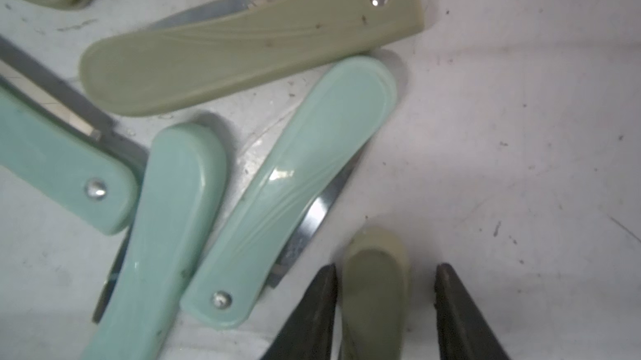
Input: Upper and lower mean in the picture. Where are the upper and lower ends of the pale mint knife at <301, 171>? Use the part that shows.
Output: <379, 61> and <196, 318>
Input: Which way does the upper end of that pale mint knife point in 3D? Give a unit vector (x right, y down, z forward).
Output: x=0.56, y=-0.74, z=-0.36
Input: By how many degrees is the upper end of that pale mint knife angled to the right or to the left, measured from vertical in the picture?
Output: 35 degrees right
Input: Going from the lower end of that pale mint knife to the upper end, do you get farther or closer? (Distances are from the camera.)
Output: closer
